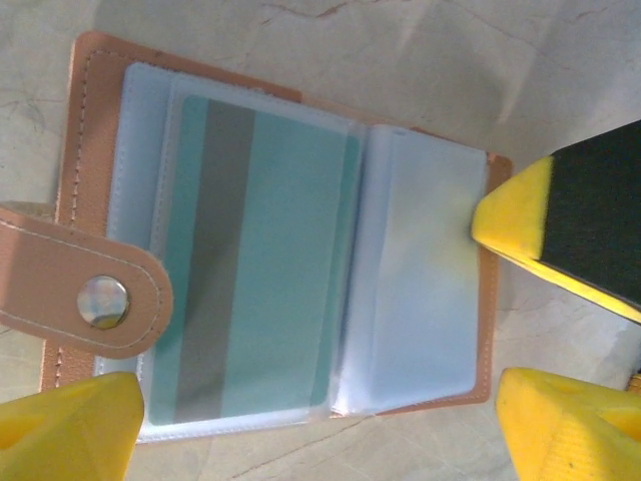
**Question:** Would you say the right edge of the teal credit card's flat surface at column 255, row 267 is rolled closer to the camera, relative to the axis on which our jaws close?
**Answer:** no

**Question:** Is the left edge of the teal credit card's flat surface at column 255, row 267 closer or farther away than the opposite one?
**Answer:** closer

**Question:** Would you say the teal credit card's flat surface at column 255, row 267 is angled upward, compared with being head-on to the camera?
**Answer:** no

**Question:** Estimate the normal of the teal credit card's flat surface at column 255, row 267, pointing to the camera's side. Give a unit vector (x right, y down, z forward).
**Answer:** [0.46, 0.10, -0.88]

